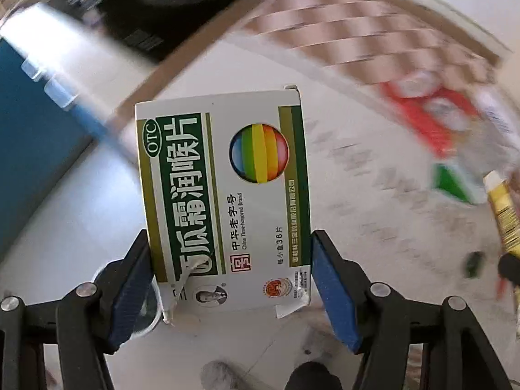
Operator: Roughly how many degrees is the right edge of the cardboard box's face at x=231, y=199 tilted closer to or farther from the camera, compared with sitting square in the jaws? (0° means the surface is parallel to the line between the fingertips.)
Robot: Farther by 1 degree
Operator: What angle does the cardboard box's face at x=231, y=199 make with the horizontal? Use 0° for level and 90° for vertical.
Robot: 28 degrees
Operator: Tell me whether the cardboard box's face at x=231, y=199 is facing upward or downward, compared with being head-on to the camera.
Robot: Down
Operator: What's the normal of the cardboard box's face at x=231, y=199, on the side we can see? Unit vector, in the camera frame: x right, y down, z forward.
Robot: (0.14, 0.17, -0.98)
